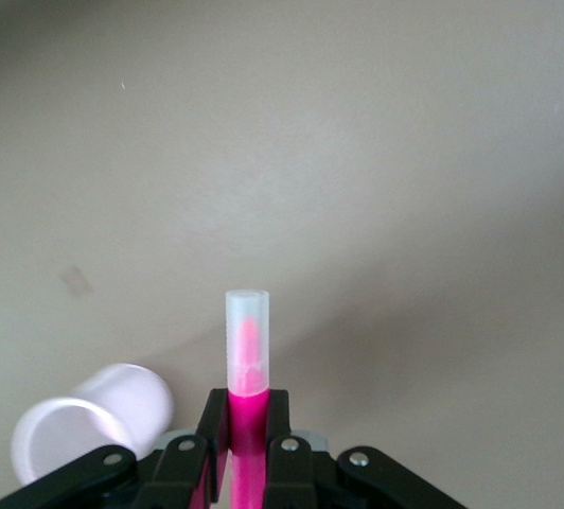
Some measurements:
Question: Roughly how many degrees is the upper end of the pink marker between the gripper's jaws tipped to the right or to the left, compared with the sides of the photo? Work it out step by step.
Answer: Ends: upper 245,290; lower 249,508
Result: 1 degree to the left

